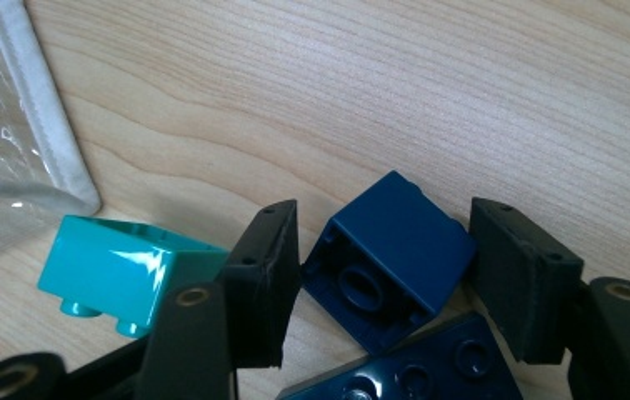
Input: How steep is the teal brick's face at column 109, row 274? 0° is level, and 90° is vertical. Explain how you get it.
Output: Normal (right, down, forward): x=-0.18, y=-0.13, z=-0.97
Up: x=-0.19, y=-0.15, z=-0.97
Result: 1 degree.
